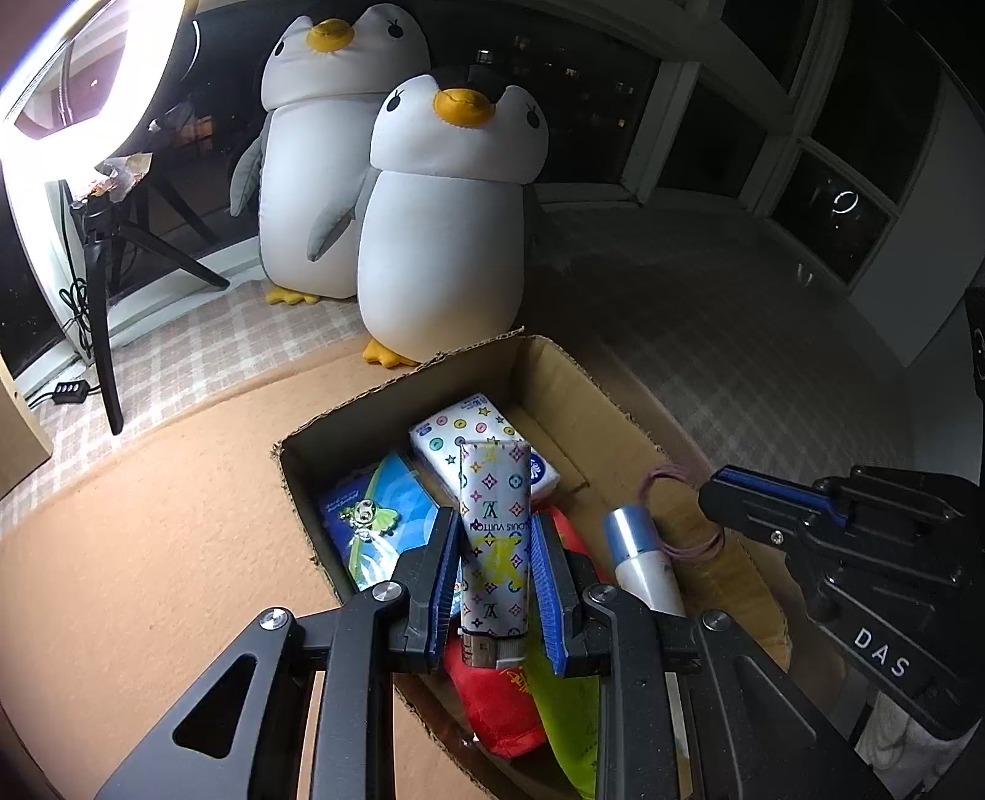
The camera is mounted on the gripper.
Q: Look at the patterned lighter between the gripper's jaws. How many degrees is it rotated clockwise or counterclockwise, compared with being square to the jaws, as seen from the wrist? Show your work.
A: Ends: upper <498, 438>; lower <496, 668>
Axis, lower to upper (right, down, forward): [0.01, -0.99, 0.14]
Fingers: [-0.01, -0.21, 0.98]
Result: 0°.
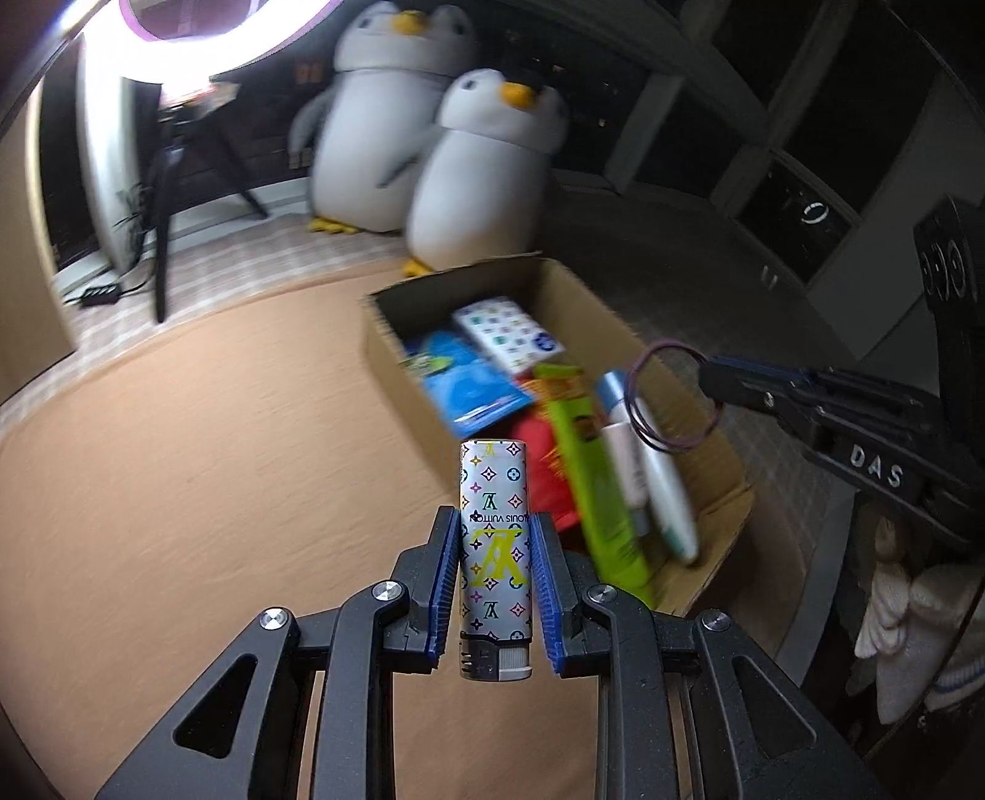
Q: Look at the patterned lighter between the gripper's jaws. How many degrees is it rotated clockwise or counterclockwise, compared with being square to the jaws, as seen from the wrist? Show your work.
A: Ends: upper <492, 439>; lower <497, 681>
Axis, lower to upper (right, down, forward): [-0.02, -0.89, 0.45]
Fingers: [-0.01, -0.21, 0.98]
Result: CCW by 2°.
